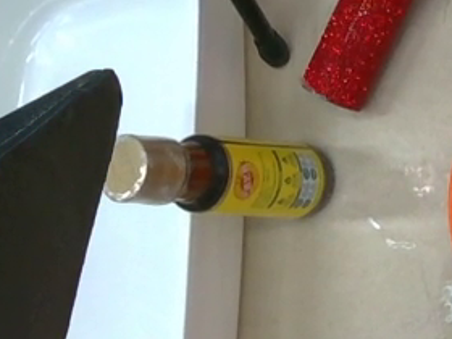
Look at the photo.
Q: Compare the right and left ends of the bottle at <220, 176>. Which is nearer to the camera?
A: left
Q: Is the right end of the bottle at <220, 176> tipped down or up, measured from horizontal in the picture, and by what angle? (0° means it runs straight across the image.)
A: down by 5 deg
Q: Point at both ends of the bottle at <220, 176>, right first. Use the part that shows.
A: <330, 186> and <108, 166>
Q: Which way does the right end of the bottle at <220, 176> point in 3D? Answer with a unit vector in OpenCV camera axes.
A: x=0.65, y=0.07, z=0.75
